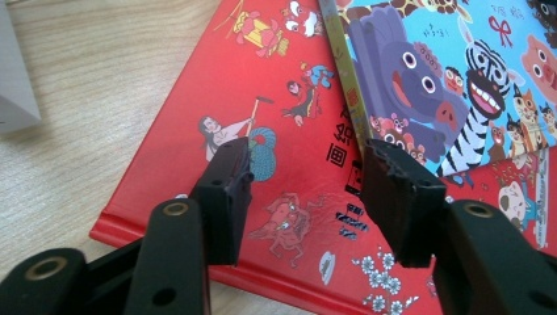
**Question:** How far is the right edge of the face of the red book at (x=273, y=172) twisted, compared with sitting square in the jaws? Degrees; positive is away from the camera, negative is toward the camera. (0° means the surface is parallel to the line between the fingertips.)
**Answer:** 22

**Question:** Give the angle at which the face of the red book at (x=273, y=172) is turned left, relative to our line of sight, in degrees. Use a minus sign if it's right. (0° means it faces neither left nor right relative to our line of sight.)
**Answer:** -21

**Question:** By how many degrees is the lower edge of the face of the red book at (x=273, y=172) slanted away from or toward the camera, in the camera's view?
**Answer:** toward by 7 degrees

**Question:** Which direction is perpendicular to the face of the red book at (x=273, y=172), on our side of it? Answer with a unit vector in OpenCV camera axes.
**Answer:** x=0.37, y=-0.17, z=-0.91

